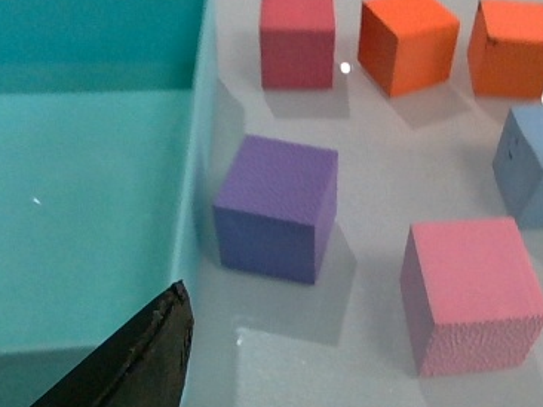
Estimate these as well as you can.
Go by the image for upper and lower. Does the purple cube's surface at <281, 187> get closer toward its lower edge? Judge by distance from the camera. Yes
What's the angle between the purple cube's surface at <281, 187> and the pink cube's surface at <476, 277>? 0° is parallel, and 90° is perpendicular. 1 degree
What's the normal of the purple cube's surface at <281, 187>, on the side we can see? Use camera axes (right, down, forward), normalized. (-0.03, -0.64, -0.77)
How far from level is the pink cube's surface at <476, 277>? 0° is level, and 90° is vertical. 2 degrees
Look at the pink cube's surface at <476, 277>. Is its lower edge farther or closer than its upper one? Closer
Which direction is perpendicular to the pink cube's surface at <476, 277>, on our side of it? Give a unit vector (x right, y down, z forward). (-0.06, -0.63, -0.77)
